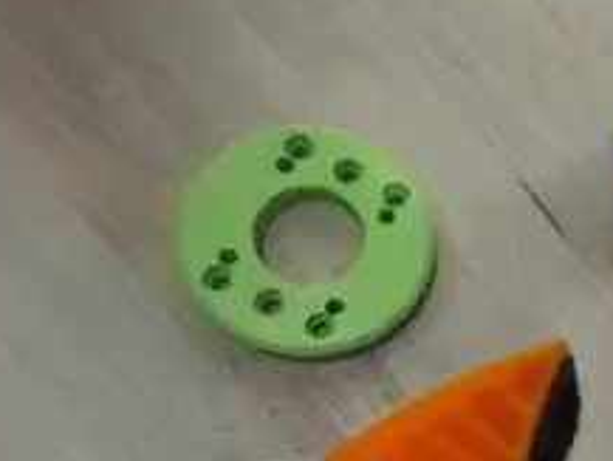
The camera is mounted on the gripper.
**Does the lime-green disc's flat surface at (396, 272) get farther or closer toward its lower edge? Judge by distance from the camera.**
Closer

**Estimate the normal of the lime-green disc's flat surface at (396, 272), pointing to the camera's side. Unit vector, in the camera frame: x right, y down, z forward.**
(-0.05, -0.26, -0.96)

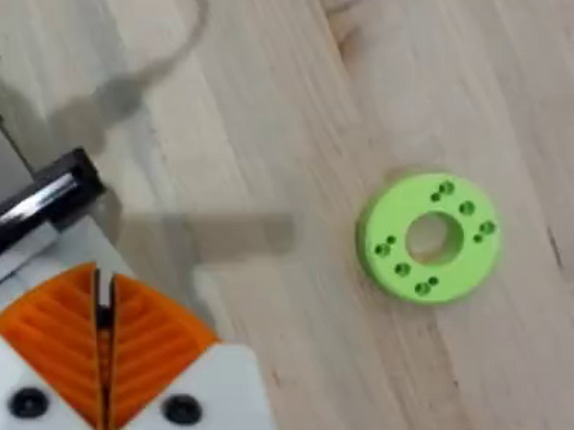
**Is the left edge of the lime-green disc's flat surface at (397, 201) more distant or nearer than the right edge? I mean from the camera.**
Nearer

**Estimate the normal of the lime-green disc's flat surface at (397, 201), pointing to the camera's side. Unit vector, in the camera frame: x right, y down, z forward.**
(0.26, 0.00, -0.97)

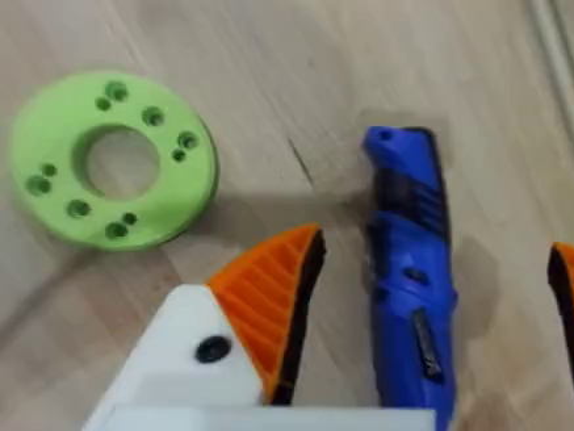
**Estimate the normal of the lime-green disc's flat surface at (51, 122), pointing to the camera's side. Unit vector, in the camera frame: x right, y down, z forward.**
(0.09, 0.07, -0.99)

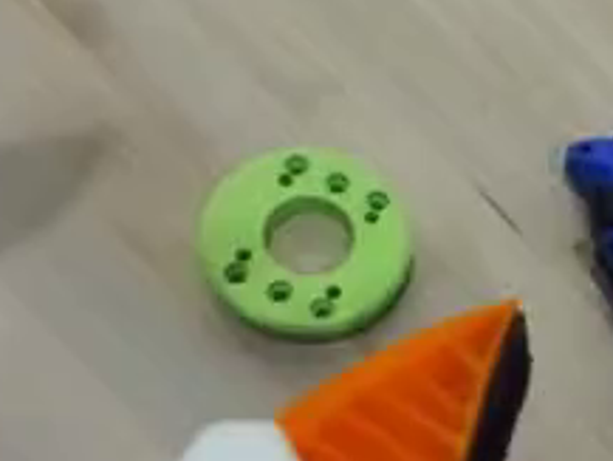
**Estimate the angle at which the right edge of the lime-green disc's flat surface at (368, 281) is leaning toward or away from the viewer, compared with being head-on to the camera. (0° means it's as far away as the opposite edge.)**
Away from the viewer by 3°

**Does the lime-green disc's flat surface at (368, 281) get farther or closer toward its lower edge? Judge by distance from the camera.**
Closer

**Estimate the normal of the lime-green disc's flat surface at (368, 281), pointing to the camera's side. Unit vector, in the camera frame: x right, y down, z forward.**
(0.00, -0.37, -0.93)

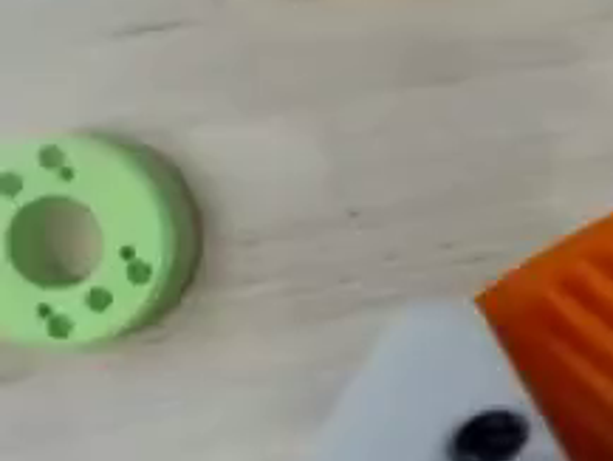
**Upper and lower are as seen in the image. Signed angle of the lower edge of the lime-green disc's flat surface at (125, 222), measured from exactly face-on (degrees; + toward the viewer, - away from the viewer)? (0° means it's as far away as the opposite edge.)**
-3

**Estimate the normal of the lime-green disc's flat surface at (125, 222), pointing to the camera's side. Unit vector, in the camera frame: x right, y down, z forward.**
(-0.45, 0.06, -0.89)

